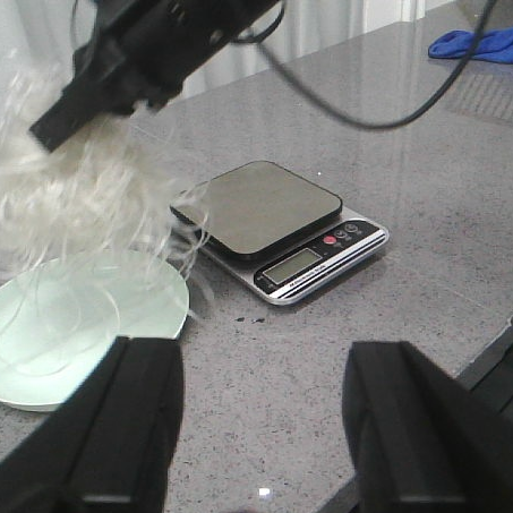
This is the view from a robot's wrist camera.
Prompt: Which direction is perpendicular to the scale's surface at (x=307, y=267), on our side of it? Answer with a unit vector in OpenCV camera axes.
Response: [-0.02, -0.75, -0.67]

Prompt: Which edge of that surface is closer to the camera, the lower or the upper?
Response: The lower edge.

